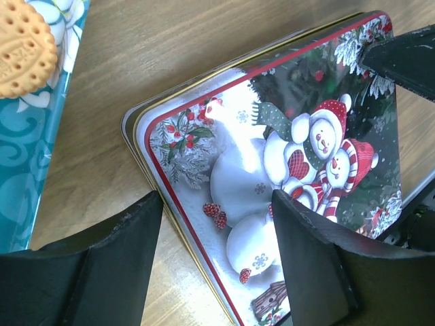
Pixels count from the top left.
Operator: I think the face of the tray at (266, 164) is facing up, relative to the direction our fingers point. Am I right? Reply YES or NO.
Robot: YES
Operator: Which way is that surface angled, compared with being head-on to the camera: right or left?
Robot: Right.
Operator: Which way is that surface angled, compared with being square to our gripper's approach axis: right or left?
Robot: Right.
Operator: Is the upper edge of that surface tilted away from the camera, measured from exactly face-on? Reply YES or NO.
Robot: NO
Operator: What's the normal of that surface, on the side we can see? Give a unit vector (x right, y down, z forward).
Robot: [0.45, 0.22, -0.86]
